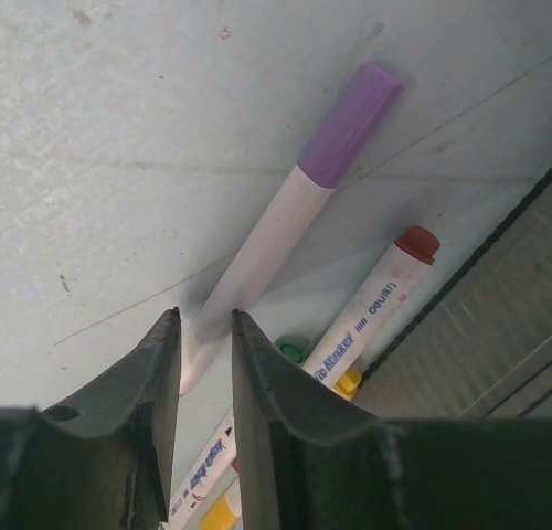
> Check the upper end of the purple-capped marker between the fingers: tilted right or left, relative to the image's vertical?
right
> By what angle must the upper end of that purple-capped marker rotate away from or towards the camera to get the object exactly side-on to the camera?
turn it away from the camera by 26 deg
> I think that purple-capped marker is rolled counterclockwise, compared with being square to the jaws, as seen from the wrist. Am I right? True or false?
false
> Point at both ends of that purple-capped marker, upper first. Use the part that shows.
(x=387, y=72) and (x=170, y=386)
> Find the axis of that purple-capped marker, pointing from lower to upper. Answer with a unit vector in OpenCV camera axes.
(0.53, -0.74, -0.42)
